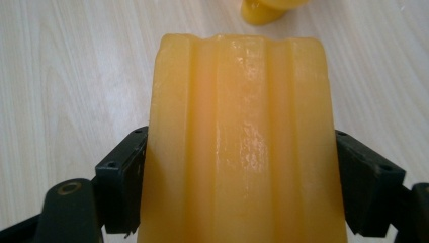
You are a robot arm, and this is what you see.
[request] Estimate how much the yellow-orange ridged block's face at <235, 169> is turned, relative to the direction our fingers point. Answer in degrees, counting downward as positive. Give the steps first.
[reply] Normal (right, down, forward): [-0.02, -0.16, -0.99]
Fingers: [-0.01, -0.31, 0.95]
Result: -27
